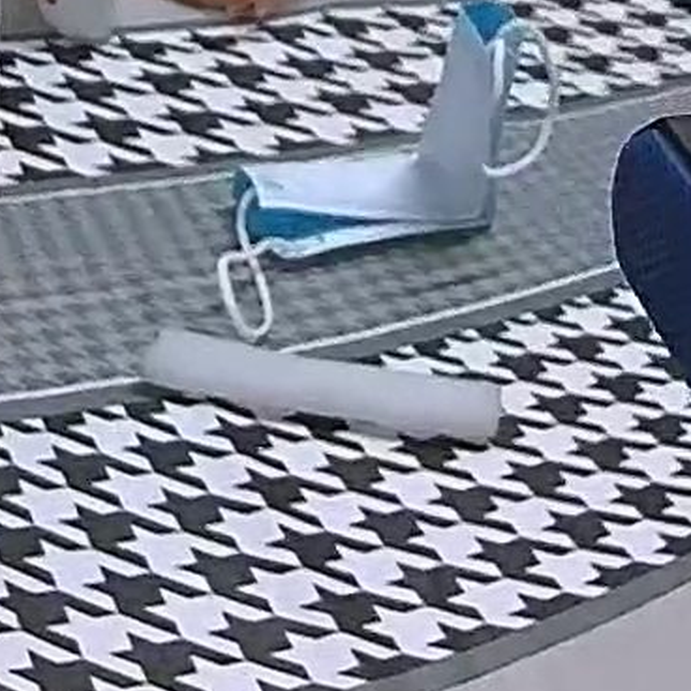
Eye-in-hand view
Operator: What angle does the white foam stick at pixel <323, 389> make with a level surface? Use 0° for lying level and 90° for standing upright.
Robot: 1 degree
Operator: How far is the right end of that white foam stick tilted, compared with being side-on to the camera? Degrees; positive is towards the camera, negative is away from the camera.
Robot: -1
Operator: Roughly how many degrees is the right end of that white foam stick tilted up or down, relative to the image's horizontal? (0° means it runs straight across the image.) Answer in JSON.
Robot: {"direction": "down", "degrees": 10}
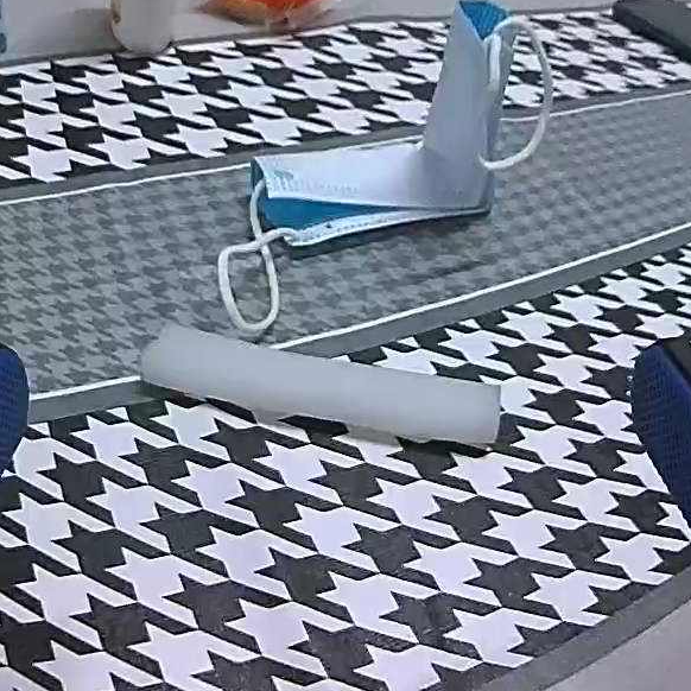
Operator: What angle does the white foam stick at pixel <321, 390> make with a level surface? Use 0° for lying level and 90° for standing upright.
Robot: 1 degree
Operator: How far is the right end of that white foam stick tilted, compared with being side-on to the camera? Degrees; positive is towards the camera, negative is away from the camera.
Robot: 3
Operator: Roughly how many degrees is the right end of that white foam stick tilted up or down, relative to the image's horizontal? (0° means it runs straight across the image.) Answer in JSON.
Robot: {"direction": "down", "degrees": 11}
